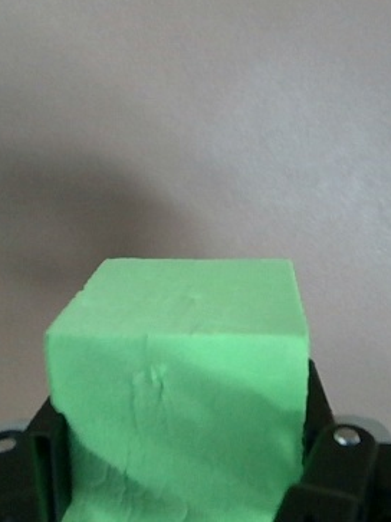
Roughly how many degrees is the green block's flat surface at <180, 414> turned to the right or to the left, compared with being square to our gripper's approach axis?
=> Left by 3 degrees
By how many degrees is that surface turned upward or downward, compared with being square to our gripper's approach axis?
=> Down by 1 degree
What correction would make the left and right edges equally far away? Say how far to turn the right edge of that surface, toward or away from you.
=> Turn it away from me by 8 degrees
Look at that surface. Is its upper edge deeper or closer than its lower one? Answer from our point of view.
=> Closer
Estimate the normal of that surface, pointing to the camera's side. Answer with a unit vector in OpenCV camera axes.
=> x=-0.10, y=0.28, z=-0.96
